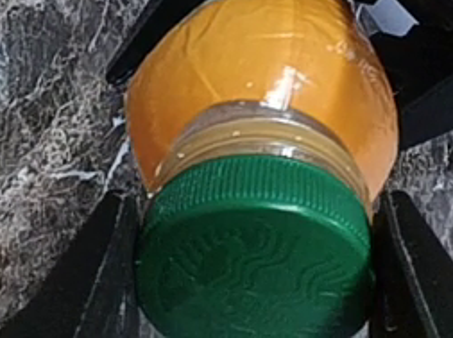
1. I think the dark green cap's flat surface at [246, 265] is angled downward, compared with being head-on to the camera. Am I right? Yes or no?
yes
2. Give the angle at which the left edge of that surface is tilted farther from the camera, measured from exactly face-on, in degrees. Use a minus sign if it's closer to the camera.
6
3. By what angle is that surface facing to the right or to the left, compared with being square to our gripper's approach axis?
4° left
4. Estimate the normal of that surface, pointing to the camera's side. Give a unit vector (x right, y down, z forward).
x=-0.11, y=0.48, z=-0.87
